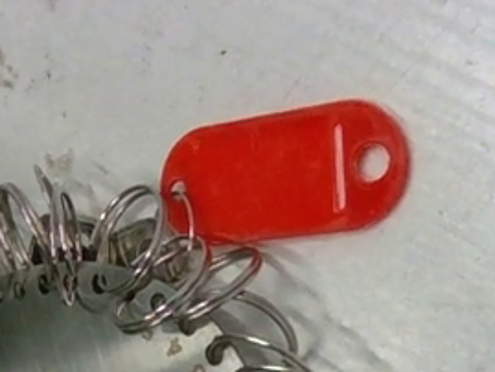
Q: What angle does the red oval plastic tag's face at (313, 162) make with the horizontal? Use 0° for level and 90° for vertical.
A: 9°.
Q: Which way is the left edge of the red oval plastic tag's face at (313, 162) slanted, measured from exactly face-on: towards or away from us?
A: Away from us.
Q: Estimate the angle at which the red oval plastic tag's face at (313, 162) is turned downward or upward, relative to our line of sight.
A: 12° upward.
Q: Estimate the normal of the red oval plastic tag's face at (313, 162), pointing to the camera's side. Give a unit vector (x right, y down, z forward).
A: [-0.39, -0.16, -0.90]
